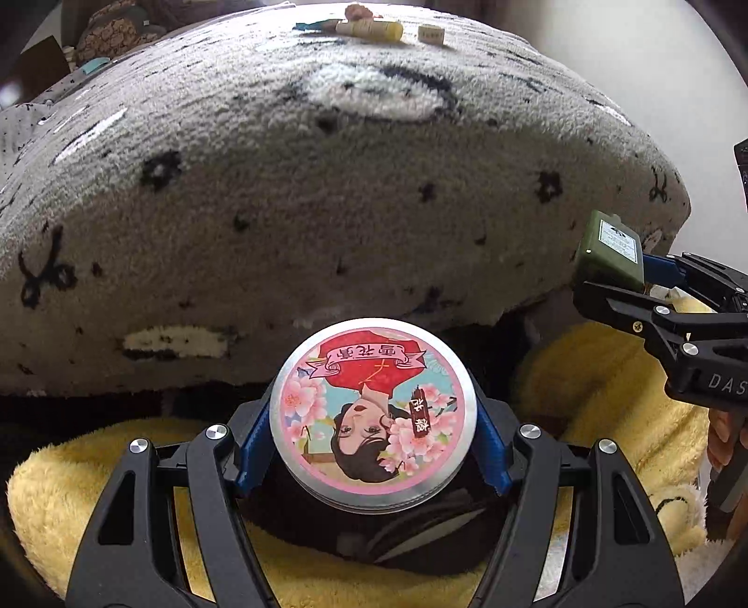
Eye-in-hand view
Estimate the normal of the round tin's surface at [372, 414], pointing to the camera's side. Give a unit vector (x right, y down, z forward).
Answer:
(0.00, -0.66, -0.75)
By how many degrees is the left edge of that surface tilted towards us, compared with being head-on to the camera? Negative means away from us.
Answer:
0
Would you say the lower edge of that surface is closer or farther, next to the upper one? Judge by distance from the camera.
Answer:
Closer.
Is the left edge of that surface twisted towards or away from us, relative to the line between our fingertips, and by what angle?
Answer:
0°.
